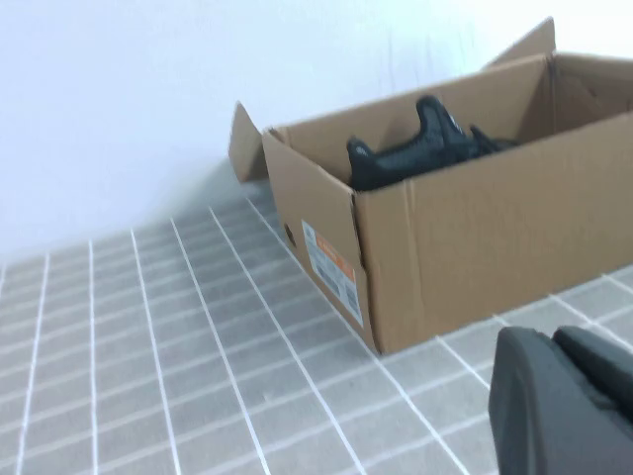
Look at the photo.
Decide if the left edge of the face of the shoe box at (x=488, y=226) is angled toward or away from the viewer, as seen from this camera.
toward

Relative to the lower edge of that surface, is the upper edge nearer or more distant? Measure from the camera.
nearer

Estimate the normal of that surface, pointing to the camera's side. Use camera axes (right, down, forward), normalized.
x=0.33, y=0.40, z=-0.86

